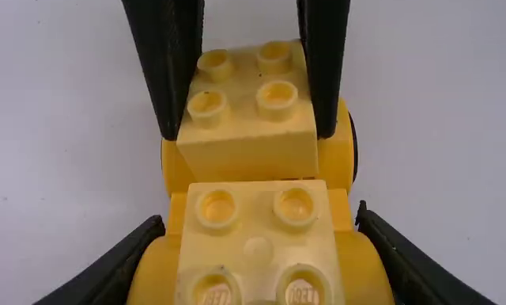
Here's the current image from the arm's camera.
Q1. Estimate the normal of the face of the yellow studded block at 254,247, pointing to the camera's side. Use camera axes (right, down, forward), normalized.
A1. x=-0.06, y=-0.52, z=-0.86

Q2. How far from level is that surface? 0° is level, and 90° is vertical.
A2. 1°

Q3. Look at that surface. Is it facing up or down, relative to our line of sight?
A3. Up

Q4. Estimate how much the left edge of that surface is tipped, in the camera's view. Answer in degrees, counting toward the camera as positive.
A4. -3

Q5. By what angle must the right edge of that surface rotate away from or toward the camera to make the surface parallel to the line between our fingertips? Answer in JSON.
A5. {"turn": "away", "degrees": 2}

